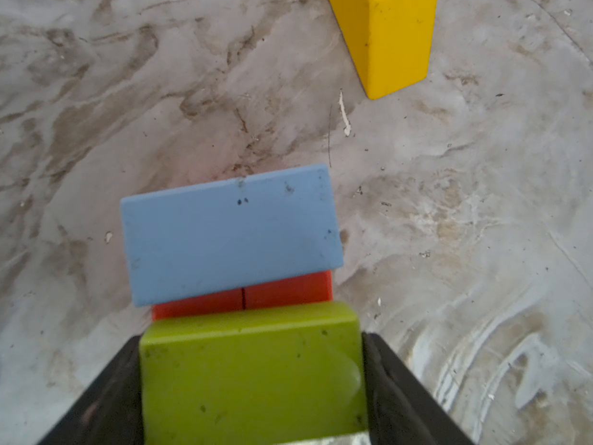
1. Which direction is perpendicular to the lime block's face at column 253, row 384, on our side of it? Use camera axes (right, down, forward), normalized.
[0.11, 0.12, -0.99]
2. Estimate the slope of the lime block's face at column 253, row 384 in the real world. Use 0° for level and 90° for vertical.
5 deg.
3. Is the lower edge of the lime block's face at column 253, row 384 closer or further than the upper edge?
Further.
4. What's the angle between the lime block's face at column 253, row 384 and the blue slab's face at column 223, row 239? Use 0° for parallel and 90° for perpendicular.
4 deg.
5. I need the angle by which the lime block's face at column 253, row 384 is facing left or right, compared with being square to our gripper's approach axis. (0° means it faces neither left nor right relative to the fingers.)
Left by 1 deg.
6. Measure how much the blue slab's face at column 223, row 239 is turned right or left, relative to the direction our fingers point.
Right by 3 deg.
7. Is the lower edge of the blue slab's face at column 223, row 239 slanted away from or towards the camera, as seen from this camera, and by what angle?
Away by 7 deg.
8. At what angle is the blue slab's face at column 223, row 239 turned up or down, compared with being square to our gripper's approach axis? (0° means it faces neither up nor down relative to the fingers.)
Up by 30 deg.
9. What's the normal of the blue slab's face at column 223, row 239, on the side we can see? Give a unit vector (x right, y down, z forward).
[0.17, 0.08, -0.98]
